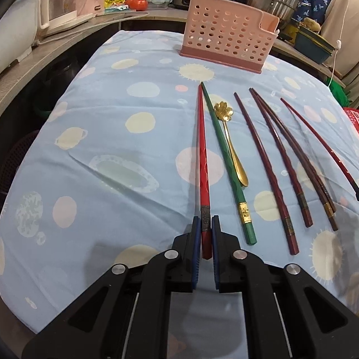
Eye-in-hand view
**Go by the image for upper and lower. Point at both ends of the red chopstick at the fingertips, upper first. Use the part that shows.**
(199, 84) and (208, 259)

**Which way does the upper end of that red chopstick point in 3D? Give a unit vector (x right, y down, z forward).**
x=0.04, y=-0.81, z=0.58

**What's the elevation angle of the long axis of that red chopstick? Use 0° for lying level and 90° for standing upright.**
8°

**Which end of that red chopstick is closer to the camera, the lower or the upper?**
the lower end

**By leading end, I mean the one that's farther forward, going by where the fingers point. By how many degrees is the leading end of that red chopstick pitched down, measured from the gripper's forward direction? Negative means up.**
-38

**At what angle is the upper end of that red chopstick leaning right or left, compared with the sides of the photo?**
left by 3°

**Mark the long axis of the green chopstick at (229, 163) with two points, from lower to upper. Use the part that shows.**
(252, 245) and (201, 82)

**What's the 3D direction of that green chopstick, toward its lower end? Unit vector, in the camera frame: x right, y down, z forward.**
x=0.13, y=0.88, z=-0.47

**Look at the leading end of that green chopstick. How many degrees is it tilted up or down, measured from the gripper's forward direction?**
up by 47°

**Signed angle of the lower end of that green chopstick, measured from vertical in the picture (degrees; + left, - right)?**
-17

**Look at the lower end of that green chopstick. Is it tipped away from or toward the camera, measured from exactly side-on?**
toward the camera

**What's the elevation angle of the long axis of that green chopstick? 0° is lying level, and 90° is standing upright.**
1°

